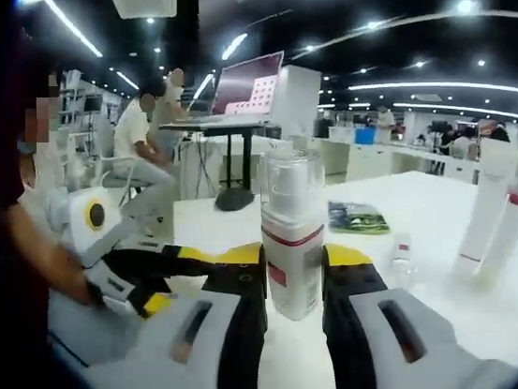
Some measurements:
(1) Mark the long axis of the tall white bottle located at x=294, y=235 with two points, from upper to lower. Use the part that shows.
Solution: x=292, y=149 and x=297, y=320
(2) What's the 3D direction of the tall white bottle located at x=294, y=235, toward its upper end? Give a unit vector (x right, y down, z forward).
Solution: [-0.06, -0.95, -0.31]
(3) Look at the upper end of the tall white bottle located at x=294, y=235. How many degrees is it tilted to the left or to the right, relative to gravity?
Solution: 6° left
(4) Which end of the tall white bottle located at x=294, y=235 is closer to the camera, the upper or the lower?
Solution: upper
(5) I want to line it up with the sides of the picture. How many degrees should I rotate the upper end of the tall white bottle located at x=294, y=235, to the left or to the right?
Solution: turn it 2° right
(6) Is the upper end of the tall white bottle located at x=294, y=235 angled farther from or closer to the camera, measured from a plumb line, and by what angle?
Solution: 0°
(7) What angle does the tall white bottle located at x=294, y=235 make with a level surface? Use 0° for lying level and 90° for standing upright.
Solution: 84°
